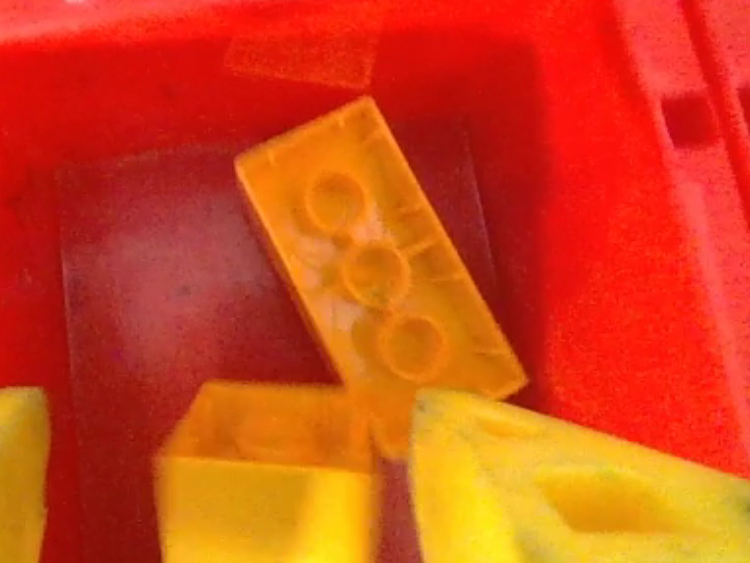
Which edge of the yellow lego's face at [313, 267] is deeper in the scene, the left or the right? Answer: right
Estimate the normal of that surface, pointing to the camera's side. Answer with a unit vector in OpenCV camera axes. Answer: [0.29, -0.14, -0.95]
